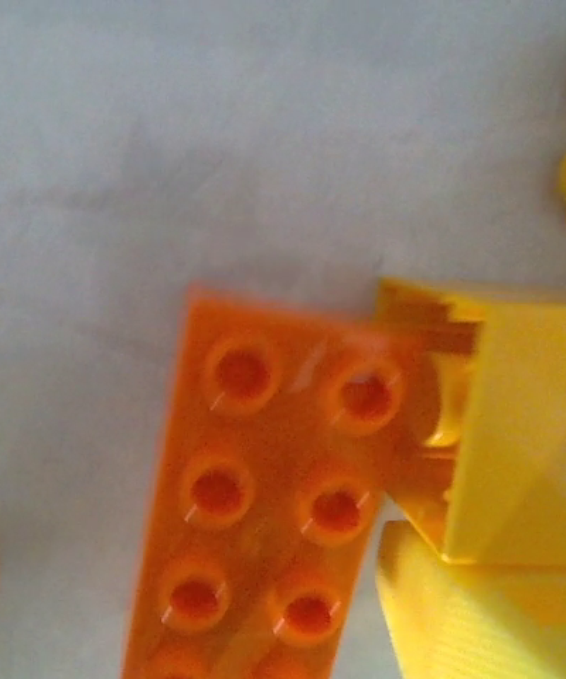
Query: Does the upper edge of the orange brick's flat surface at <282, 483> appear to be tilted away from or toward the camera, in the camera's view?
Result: toward the camera
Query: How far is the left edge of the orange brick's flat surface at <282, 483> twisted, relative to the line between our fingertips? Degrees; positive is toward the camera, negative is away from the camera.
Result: -5
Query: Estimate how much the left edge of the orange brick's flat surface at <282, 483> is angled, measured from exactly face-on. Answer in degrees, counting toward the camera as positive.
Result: 6
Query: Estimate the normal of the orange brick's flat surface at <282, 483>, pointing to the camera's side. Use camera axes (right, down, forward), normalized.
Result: [0.10, 0.22, -0.97]
